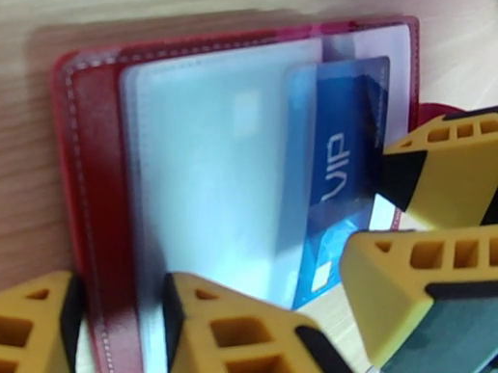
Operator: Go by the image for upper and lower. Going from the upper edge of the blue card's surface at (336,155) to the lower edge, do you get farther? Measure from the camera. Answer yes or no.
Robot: yes
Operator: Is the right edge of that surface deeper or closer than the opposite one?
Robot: deeper
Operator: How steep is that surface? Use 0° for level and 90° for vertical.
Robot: 1 degree
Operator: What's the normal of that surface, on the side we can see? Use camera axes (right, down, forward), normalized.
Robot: [0.64, 0.33, -0.69]
